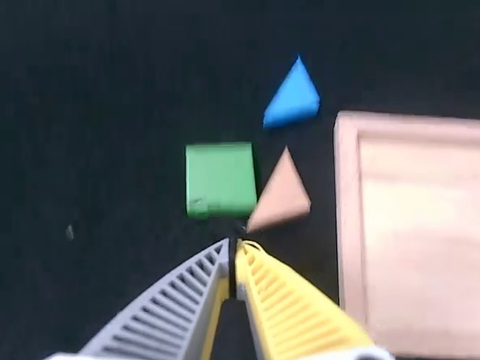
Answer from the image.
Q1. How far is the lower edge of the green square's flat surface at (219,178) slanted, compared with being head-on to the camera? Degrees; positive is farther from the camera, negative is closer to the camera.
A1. -26

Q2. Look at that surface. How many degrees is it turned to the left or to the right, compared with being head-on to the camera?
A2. left by 3 degrees

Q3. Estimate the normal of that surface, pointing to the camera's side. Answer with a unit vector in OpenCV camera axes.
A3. [0.01, -0.43, -0.90]

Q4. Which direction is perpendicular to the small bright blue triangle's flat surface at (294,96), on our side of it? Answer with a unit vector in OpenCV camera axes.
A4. [-0.06, -0.40, -0.92]

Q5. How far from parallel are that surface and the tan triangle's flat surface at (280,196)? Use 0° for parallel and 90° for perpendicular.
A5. 2 degrees

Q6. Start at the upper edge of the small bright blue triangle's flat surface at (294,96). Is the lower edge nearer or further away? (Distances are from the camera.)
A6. nearer

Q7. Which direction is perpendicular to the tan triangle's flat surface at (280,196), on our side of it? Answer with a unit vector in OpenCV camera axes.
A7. [-0.05, -0.43, -0.90]

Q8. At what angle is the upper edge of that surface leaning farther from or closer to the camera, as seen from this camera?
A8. farther by 23 degrees

